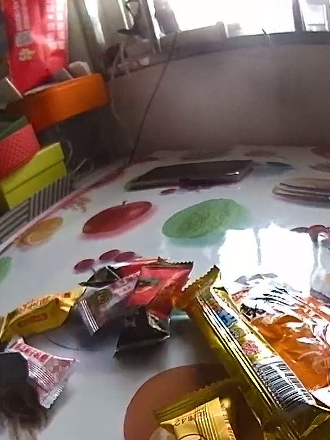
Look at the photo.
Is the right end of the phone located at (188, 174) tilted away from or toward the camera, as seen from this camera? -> toward the camera
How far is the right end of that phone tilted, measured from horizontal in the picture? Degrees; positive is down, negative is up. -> -6
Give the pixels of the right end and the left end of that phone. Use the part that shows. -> (254, 170) and (124, 183)
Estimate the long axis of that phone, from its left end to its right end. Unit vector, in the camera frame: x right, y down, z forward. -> [0.87, -0.05, -0.49]
